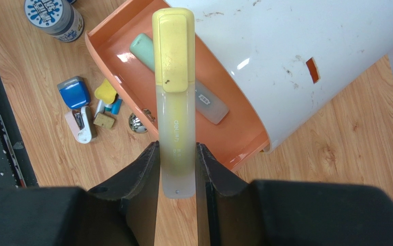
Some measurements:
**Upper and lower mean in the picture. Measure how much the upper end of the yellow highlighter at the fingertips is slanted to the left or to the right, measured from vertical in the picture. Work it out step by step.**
Ends: upper column 173, row 7; lower column 178, row 198
Result: left by 1°

